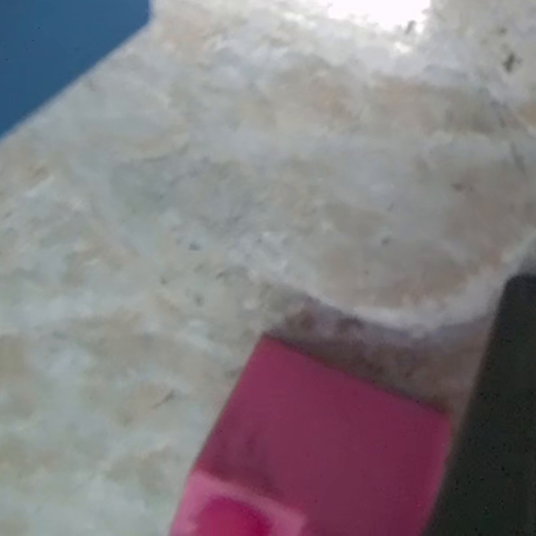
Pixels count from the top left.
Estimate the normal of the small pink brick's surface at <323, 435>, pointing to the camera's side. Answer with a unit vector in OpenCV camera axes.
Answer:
x=0.07, y=-0.56, z=-0.82
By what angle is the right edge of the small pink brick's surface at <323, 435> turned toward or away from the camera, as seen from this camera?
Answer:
7 deg away.
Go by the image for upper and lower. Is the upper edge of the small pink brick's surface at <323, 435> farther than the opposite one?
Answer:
Yes.
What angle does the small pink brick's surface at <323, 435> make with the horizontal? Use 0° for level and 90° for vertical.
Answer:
84 deg.
